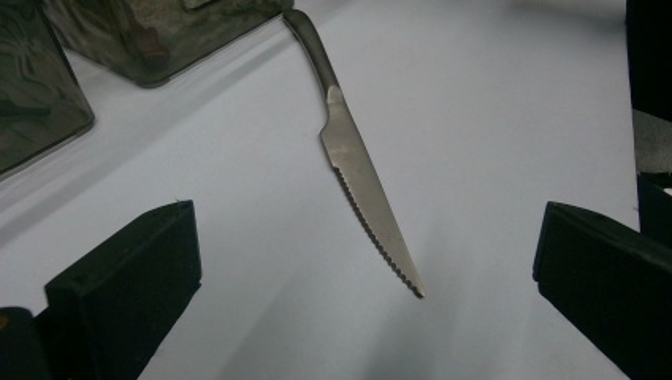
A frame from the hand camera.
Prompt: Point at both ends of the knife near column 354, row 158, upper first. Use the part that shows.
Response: column 297, row 6 and column 408, row 302

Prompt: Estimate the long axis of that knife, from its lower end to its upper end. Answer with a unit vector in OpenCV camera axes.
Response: x=-0.24, y=-0.78, z=0.57

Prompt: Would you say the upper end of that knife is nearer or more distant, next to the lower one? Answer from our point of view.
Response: more distant

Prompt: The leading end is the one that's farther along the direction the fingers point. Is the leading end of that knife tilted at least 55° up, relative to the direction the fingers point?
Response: no

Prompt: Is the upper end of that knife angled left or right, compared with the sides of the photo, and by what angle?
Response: left by 21°

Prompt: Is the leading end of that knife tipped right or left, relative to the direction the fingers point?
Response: left

